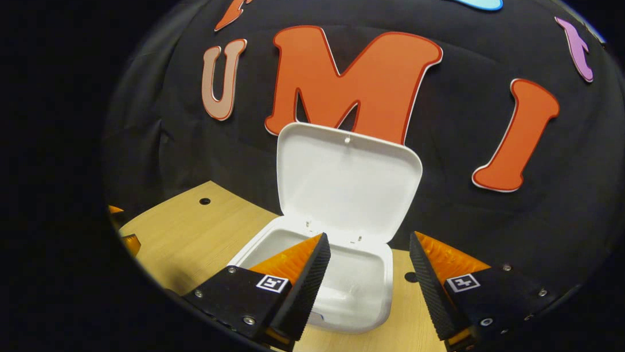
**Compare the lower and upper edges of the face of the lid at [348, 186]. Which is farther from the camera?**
Lower.

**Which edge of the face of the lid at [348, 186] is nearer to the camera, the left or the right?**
Right.

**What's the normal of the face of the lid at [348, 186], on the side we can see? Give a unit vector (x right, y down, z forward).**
(-0.43, 0.44, -0.79)

